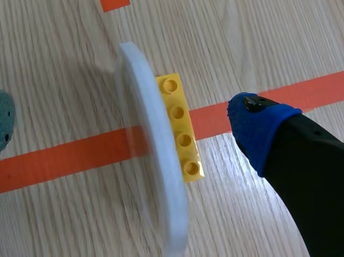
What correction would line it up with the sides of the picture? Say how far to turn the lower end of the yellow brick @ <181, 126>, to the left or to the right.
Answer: turn it 14 degrees left
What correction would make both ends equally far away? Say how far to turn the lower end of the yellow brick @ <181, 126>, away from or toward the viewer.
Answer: 0 degrees
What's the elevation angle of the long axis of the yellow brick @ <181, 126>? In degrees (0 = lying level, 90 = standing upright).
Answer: 1 degree
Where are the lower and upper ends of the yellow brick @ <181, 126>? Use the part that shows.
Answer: <194, 180> and <168, 74>
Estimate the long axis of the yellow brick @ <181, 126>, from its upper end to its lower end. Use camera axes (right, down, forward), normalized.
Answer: (0.23, 0.97, 0.00)
